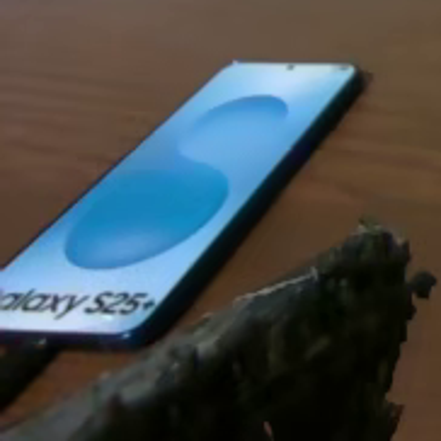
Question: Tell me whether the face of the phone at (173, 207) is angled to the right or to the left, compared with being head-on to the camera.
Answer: Left

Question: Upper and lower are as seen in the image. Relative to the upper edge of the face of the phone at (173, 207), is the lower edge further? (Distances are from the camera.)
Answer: No

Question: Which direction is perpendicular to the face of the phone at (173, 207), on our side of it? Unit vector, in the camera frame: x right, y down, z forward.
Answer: x=-0.38, y=-0.71, z=-0.60

